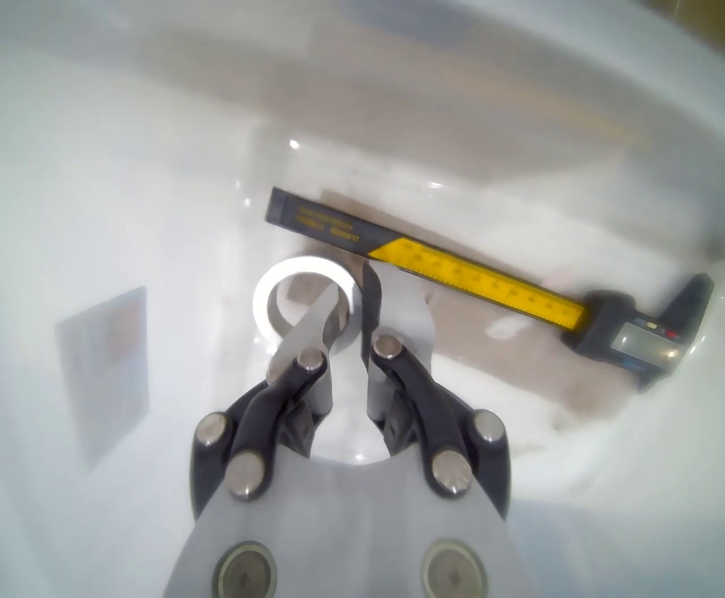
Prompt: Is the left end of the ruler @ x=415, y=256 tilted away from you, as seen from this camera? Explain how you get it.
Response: Ends: left x=268, y=203; right x=582, y=320
Axis, right to left (right, down, forward): (-0.94, -0.33, -0.09)
Result: No.

